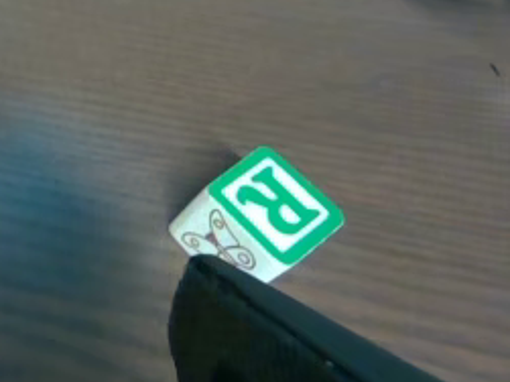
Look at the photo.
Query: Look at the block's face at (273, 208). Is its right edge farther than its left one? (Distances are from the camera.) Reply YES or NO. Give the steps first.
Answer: Normal (right, down, forward): (0.43, -0.45, -0.79)
Result: YES
